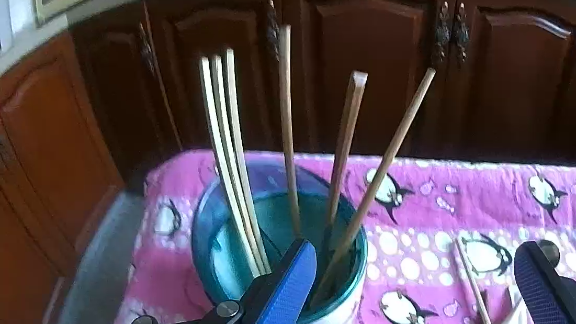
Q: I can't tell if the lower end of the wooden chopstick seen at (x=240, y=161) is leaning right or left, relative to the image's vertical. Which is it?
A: right
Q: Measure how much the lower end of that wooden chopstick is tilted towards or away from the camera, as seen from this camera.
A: 5° away from the camera
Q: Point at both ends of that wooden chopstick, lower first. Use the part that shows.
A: (x=267, y=272) and (x=228, y=47)
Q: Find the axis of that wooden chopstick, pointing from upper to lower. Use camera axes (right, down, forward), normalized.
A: (0.17, 0.98, 0.11)
